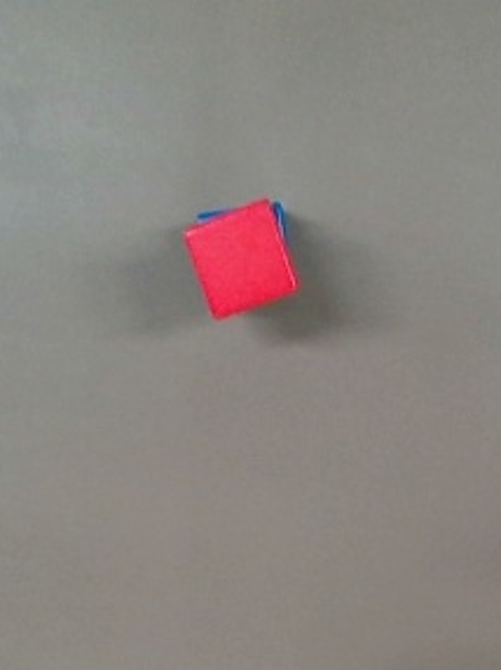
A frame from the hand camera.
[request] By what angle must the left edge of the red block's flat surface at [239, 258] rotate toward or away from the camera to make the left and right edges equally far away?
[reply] turn it 7° toward the camera
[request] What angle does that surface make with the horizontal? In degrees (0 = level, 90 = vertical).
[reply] 8°
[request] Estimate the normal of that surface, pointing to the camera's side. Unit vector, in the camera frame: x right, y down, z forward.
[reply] x=-0.12, y=0.18, z=-0.98
